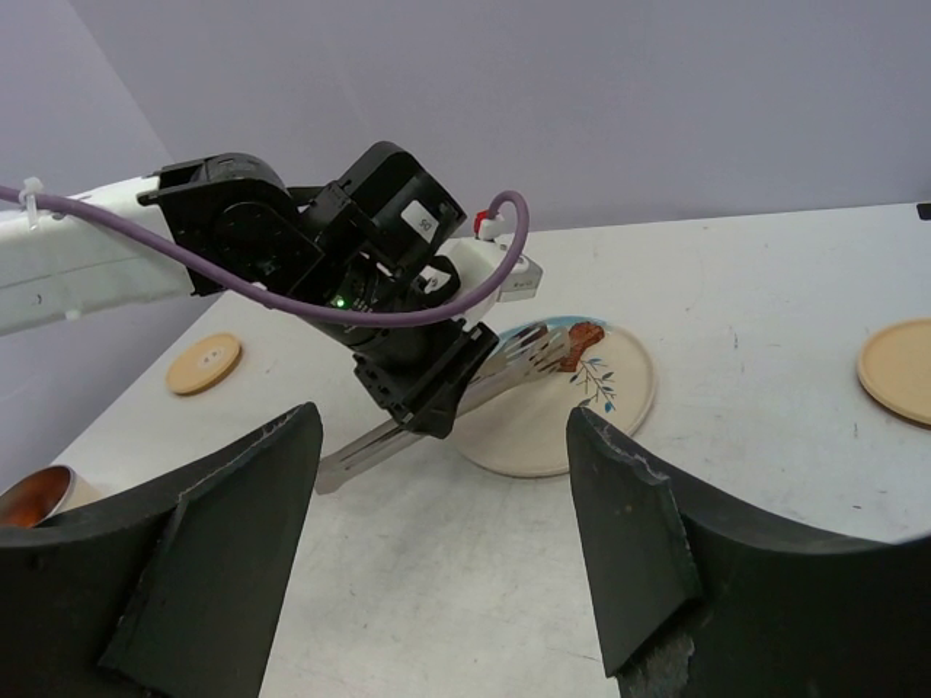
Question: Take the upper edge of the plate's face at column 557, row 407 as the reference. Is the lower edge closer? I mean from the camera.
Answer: yes

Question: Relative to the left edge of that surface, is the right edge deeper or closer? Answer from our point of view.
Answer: closer

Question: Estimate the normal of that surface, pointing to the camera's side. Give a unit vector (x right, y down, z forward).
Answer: x=-0.31, y=-0.74, z=-0.60

